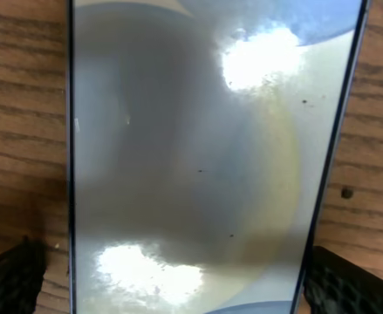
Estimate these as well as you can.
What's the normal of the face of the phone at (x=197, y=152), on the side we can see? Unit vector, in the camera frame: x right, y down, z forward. x=0.07, y=0.24, z=-0.97
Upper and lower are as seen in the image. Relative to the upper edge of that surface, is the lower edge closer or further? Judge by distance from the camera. Further
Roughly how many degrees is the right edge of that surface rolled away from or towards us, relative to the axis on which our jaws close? Away by 1 degree
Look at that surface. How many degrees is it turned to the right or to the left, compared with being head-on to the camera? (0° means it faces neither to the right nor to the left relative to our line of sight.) Right by 5 degrees
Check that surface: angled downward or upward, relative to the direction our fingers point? Up
